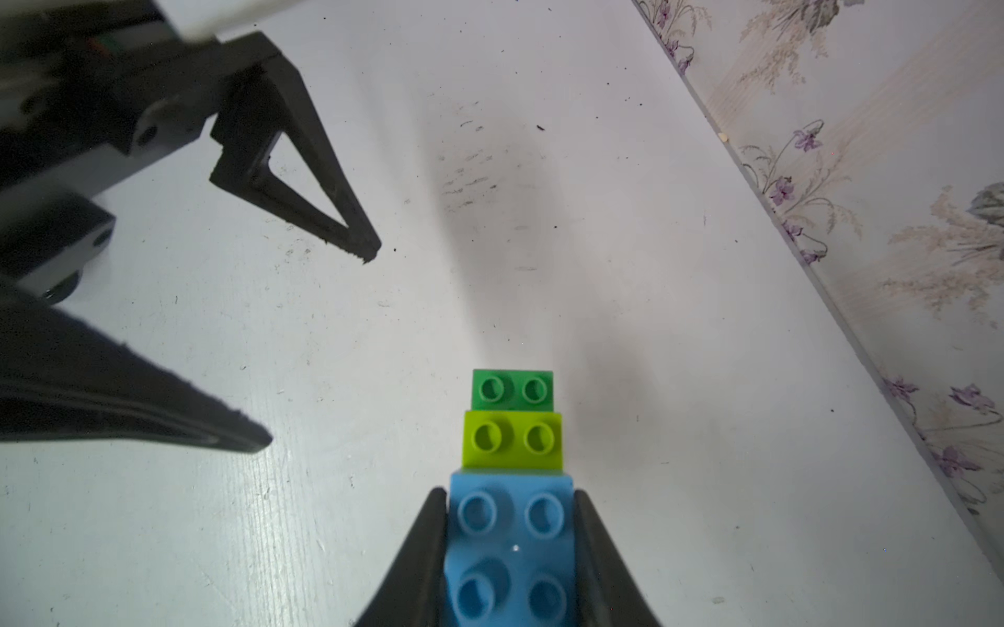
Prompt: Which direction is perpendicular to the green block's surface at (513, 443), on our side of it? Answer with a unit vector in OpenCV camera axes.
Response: x=0.02, y=-0.26, z=-0.96

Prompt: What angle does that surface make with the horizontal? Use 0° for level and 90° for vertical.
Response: 2 degrees

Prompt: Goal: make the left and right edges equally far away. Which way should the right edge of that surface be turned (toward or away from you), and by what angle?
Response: Turn it 3 degrees toward me

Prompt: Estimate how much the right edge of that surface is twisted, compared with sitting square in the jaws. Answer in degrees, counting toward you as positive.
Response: -2

